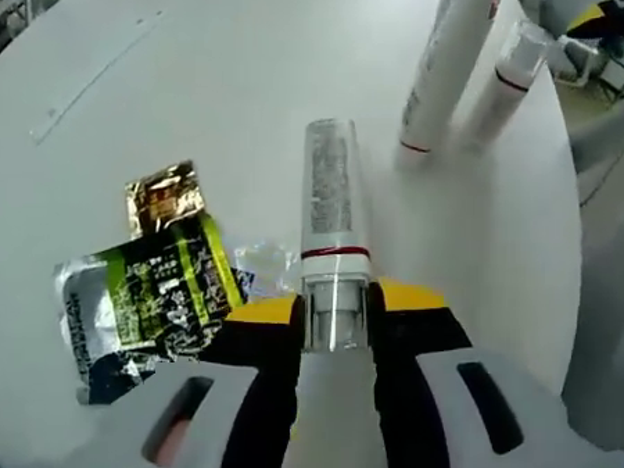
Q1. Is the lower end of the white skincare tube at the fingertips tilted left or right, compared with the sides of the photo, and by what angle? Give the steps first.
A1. Ends: lower (336,350); upper (330,119)
Result: right by 2°

